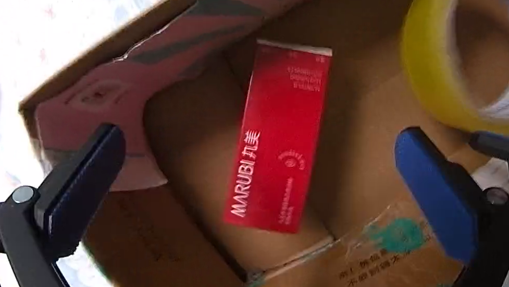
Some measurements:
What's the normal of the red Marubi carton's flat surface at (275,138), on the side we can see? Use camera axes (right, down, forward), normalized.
(-0.08, 0.17, -0.98)

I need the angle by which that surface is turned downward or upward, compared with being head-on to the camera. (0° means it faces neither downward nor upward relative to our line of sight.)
9 degrees down

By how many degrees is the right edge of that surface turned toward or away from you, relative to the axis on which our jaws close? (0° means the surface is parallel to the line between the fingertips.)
4 degrees toward

